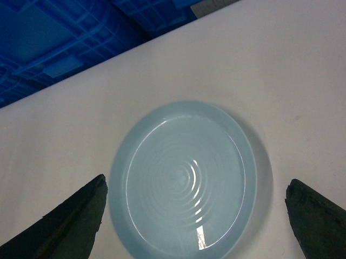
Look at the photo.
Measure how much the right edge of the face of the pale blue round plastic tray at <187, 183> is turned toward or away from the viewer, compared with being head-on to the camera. 28° toward the viewer
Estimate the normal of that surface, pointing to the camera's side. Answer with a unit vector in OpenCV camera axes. x=-0.51, y=-0.31, z=-0.80
